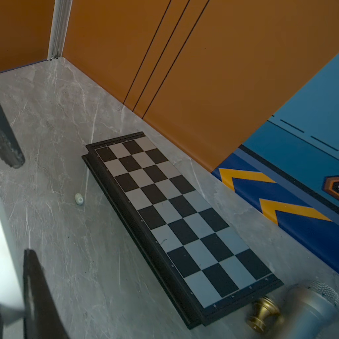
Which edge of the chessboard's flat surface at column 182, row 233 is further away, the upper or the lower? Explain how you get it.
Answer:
Normal (right, down, forward): x=0.46, y=-0.61, z=-0.65
Result: The upper edge.
